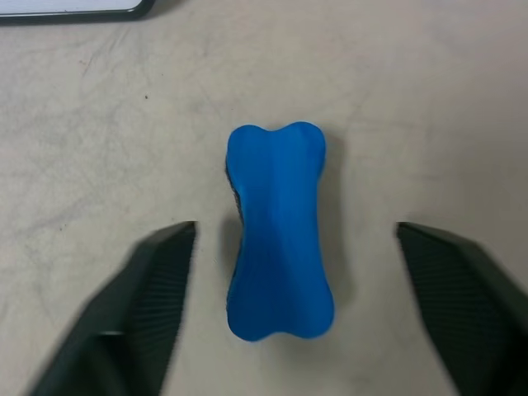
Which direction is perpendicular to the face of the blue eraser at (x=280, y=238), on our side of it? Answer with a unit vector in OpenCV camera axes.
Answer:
[0.00, -0.29, -0.96]
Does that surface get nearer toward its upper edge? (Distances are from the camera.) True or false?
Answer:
False.
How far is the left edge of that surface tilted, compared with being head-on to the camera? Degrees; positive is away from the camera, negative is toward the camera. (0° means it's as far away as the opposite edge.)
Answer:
-3
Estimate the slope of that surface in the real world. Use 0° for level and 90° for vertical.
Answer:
6 degrees.
